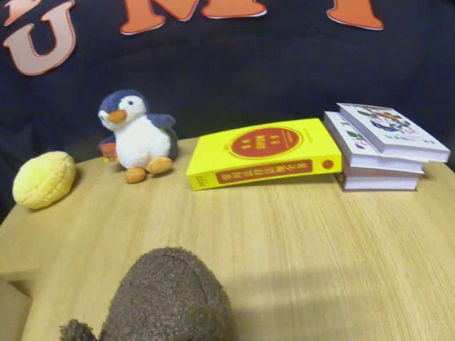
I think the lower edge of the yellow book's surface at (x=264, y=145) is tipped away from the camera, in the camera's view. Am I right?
no

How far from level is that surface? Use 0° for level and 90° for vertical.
6 degrees

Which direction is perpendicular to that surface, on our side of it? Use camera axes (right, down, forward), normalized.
x=-0.27, y=-0.82, z=-0.51

